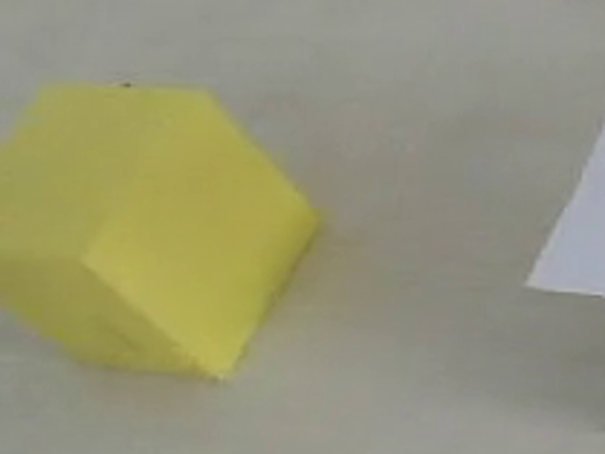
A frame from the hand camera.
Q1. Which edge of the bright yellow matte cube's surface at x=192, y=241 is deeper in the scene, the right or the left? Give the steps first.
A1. Normal (right, down, forward): x=0.72, y=0.03, z=-0.70
Result: Right

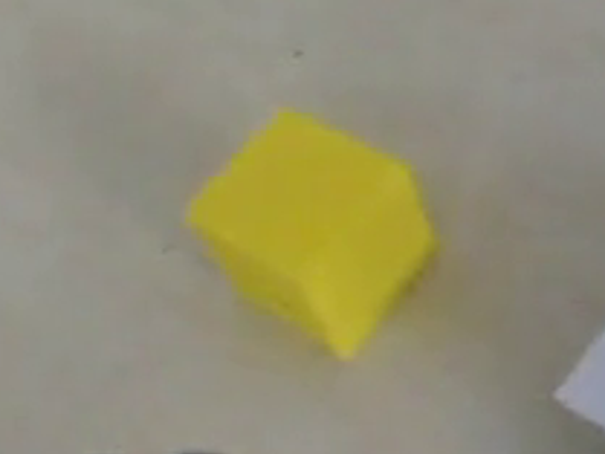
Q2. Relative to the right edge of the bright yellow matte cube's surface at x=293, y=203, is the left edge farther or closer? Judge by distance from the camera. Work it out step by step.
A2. Normal (right, down, forward): x=-0.28, y=-0.55, z=-0.79
Result: Farther

